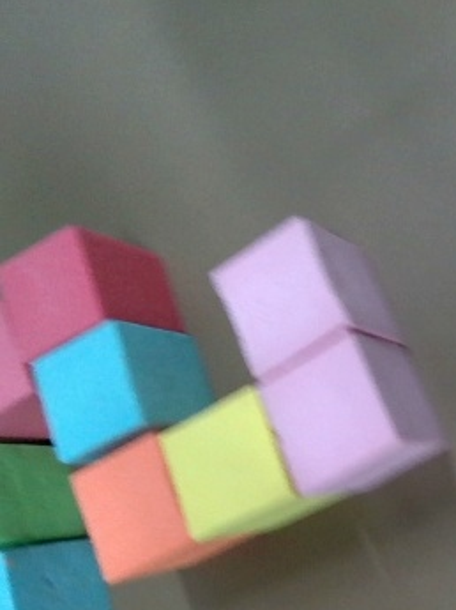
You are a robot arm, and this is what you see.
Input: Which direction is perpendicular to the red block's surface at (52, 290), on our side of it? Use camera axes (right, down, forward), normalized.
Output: [-0.65, -0.17, -0.74]
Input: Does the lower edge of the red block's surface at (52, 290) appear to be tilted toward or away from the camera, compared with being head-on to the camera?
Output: Toward
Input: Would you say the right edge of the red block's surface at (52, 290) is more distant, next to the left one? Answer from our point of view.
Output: No
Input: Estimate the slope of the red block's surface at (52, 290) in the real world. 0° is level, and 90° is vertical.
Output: 1°
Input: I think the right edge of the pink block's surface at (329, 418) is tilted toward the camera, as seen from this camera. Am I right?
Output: Yes
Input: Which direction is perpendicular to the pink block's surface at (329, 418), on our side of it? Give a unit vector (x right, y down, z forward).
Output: [-0.64, -0.15, -0.76]
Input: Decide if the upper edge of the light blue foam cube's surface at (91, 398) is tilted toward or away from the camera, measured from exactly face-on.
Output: Away
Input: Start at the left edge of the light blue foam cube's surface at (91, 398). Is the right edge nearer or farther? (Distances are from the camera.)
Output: Nearer
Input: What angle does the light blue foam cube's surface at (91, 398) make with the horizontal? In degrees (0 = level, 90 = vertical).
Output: 2°
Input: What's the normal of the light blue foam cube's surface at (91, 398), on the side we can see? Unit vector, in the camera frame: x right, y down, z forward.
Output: [-0.62, -0.23, -0.75]
